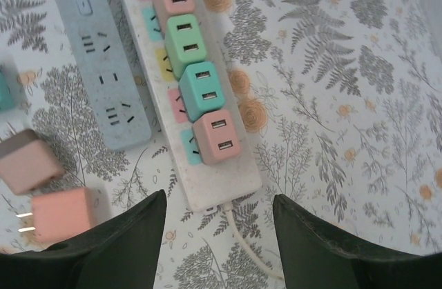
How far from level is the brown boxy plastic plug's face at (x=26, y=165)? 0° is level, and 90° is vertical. 3°
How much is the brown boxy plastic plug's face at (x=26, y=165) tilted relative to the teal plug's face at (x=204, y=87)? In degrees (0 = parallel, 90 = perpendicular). 1°
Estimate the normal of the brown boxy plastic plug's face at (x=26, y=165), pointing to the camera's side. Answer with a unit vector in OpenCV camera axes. [0.31, -0.14, -0.94]
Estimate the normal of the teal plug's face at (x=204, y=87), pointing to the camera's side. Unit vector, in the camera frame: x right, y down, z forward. [0.29, -0.16, -0.94]
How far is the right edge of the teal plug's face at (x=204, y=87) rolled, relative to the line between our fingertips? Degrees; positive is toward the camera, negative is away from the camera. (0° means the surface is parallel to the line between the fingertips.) -17
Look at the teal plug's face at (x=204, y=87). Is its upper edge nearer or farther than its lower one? farther
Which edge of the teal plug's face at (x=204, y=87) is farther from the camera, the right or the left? right
